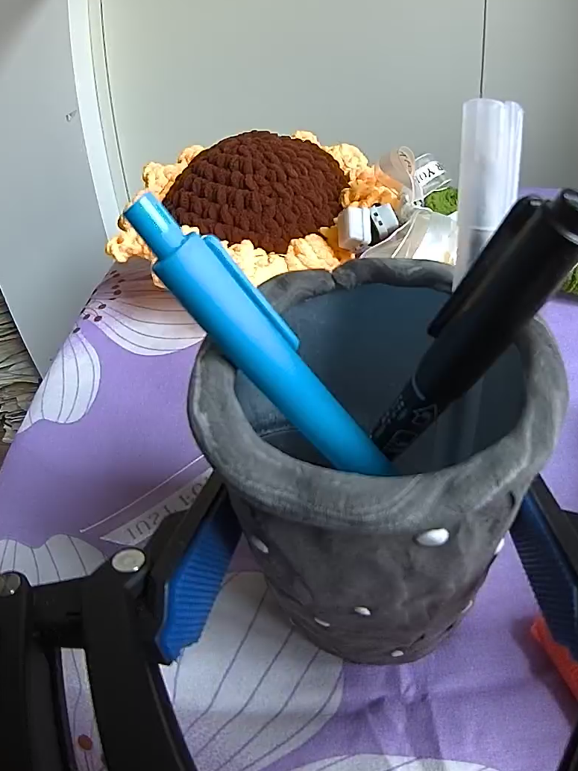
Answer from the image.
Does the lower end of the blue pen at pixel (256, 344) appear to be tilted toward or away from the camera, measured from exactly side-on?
Away from the camera
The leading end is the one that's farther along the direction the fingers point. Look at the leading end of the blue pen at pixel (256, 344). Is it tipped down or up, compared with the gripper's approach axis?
Down
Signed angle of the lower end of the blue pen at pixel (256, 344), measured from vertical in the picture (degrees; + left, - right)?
-40
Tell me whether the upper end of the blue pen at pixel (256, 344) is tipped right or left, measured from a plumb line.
Left
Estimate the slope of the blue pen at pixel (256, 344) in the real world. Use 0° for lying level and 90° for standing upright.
61 deg
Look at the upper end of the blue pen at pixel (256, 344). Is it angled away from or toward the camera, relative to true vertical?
Away from the camera
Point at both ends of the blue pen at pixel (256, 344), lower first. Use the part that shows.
(381, 486) and (140, 197)
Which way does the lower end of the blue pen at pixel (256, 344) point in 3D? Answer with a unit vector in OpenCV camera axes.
[0.58, 0.66, 0.48]
